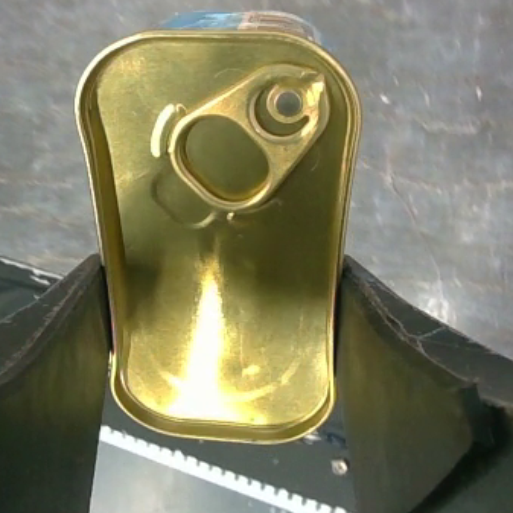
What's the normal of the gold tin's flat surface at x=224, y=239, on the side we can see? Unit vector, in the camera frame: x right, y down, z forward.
x=-0.08, y=0.44, z=-0.89
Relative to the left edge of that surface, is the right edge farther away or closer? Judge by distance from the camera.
Closer
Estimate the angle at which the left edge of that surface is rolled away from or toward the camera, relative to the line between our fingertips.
Away by 7 degrees
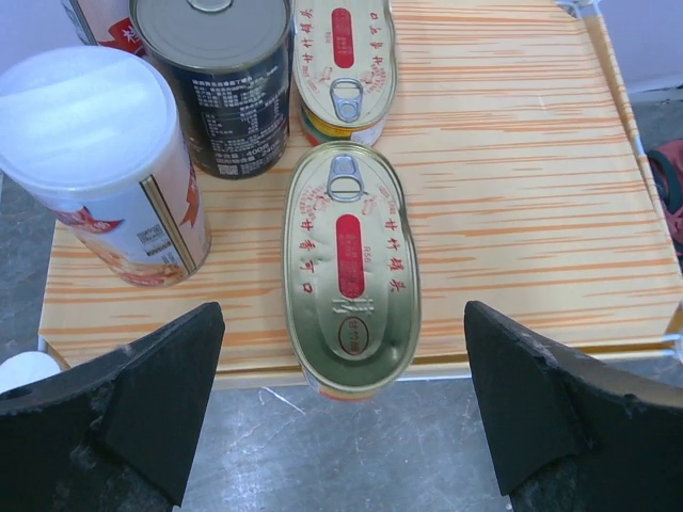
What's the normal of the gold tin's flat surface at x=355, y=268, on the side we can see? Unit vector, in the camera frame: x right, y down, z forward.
x=0.06, y=-0.42, z=-0.90
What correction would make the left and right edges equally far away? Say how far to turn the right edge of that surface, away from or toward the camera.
Turn it toward the camera by 6 degrees
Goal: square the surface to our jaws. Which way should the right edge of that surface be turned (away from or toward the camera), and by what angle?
Turn it toward the camera by 4 degrees
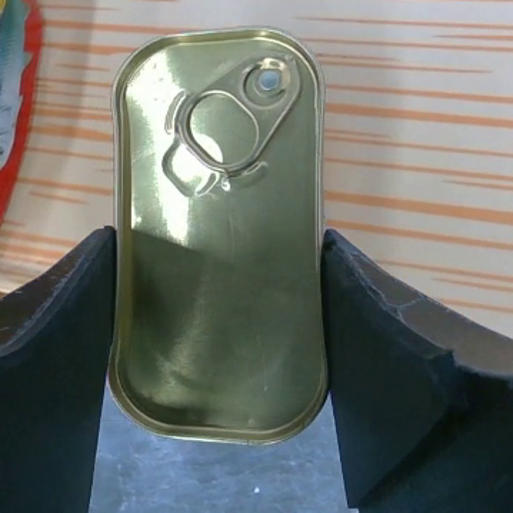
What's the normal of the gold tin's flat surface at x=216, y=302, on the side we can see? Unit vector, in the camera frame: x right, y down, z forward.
x=-0.09, y=-0.05, z=-0.99
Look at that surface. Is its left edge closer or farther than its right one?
Farther
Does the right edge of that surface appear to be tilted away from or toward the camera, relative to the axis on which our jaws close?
Toward
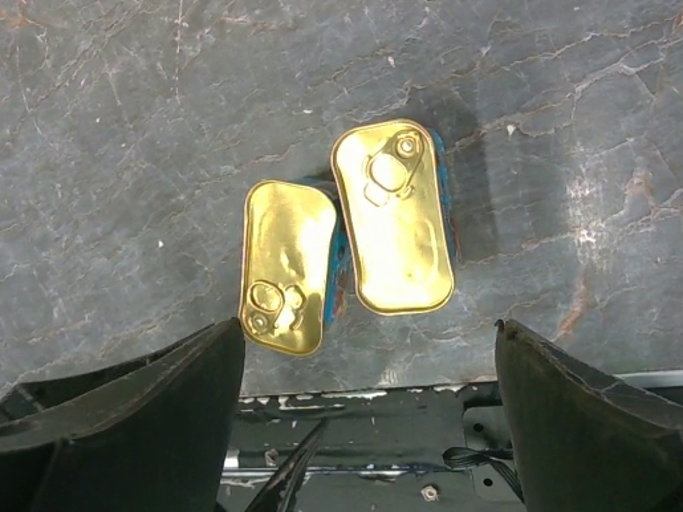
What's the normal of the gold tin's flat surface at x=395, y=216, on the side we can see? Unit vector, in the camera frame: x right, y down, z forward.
x=-0.35, y=0.20, z=-0.91
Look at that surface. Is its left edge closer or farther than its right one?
Farther
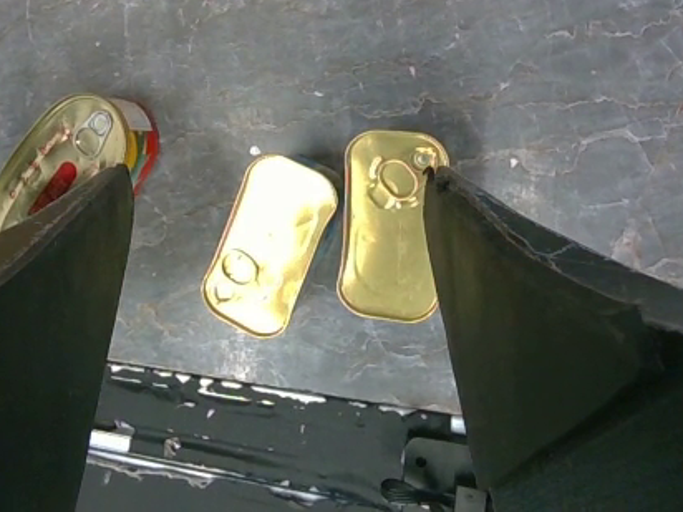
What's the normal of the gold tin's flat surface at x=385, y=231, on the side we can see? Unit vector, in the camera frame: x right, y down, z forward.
x=-0.19, y=0.18, z=-0.97
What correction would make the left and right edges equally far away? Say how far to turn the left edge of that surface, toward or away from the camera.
Turn it toward the camera by 7 degrees
